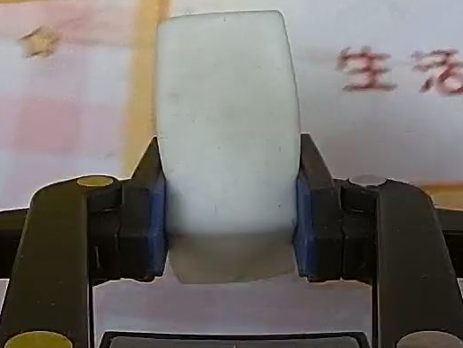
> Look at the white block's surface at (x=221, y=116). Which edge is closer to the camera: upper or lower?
the lower edge
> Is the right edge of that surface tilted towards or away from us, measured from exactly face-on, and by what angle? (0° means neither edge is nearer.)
towards us by 2°
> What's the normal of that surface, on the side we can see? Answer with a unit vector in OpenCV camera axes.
x=-0.02, y=-0.34, z=-0.94
